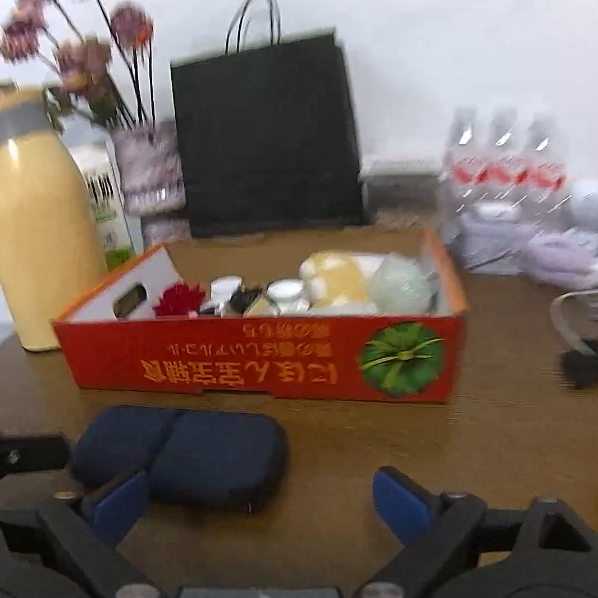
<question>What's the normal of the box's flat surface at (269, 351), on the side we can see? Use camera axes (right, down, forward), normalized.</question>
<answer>[-0.18, 0.43, -0.89]</answer>
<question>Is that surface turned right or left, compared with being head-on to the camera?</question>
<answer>left</answer>
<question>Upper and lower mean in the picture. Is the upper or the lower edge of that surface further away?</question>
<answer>lower</answer>
